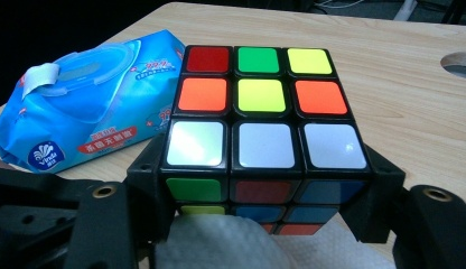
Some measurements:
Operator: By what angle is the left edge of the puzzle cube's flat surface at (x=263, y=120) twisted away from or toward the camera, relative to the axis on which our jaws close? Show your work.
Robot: Normal (right, down, forward): x=0.03, y=-0.56, z=-0.83
Line between the fingertips: x=1.00, y=0.01, z=0.03
Result: 0°
